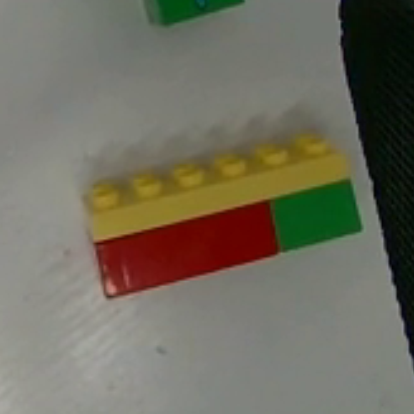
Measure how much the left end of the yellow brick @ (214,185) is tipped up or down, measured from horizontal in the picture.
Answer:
14 degrees down
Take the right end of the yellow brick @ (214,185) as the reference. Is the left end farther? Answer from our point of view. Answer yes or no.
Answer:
No
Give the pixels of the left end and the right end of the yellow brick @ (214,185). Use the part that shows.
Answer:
(85,216) and (344,153)
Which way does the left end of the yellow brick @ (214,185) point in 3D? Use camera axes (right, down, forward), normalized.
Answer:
(-0.96, 0.24, -0.14)
